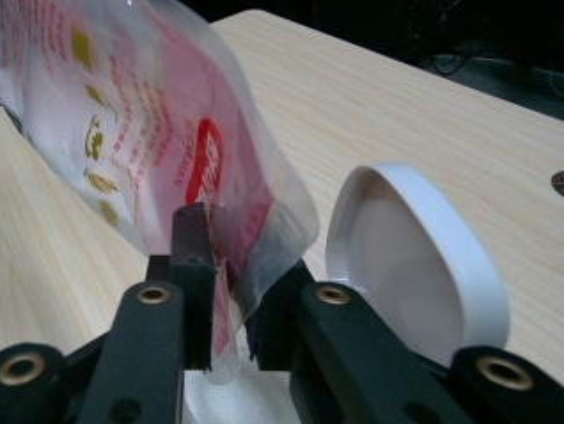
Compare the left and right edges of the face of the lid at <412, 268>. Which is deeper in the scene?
left
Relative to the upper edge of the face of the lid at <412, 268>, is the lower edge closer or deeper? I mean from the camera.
deeper
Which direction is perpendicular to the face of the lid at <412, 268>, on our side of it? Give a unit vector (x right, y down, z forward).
(-0.95, 0.13, -0.28)
